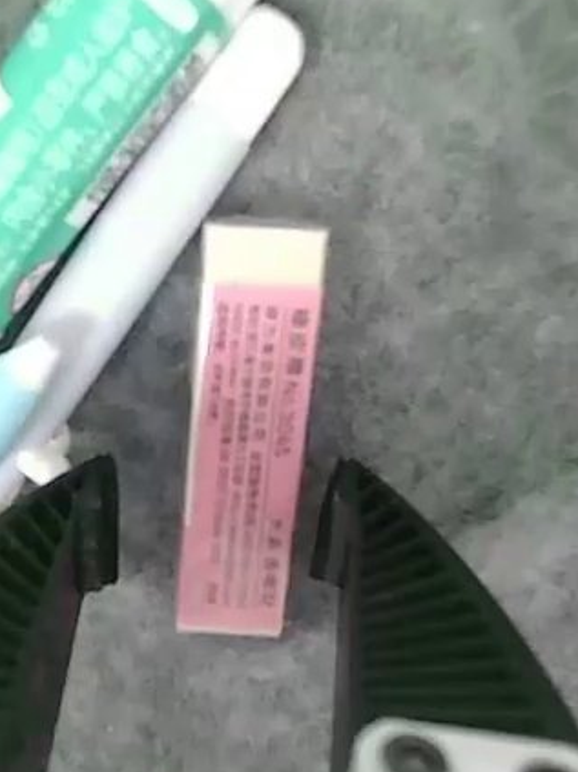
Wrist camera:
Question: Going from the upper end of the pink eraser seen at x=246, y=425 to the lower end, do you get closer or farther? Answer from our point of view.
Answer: farther

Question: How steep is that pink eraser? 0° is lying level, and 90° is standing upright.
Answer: 1 deg

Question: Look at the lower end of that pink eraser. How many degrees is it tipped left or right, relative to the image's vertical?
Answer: 6 deg left

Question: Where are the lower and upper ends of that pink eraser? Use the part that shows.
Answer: x=223, y=635 and x=268, y=223

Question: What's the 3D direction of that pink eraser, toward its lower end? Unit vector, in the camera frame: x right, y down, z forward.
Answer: x=-0.12, y=0.95, z=0.28

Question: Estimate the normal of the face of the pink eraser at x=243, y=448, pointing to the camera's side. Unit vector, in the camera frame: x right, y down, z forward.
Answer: x=0.16, y=0.29, z=-0.94

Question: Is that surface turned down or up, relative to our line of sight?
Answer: down

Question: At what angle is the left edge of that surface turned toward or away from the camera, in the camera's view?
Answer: 7 deg toward the camera

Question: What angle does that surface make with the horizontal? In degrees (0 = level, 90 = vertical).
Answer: 1 deg

